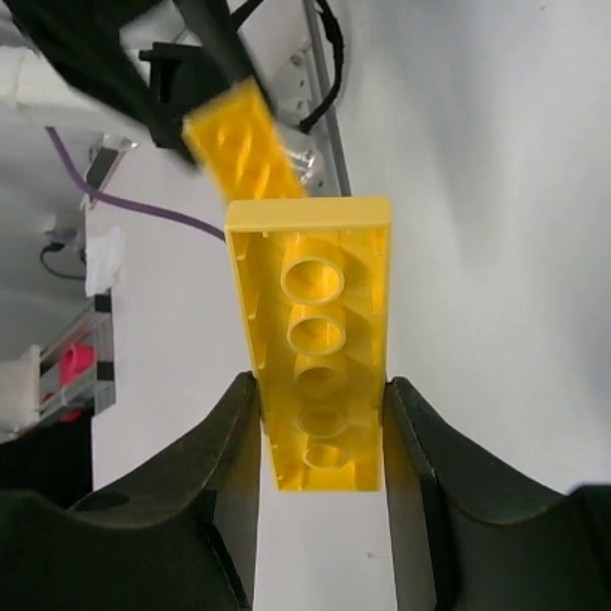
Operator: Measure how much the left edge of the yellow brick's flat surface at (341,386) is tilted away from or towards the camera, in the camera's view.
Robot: 1° away.
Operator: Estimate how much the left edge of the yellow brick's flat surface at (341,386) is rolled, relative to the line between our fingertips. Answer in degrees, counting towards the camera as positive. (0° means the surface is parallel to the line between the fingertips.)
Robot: -2
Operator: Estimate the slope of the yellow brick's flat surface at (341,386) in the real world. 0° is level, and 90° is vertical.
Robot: 63°.
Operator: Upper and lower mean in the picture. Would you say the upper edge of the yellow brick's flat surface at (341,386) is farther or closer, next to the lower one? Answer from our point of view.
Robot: Closer.
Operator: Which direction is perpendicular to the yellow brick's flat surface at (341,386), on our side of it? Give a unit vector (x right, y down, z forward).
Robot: (-0.06, 0.65, -0.76)
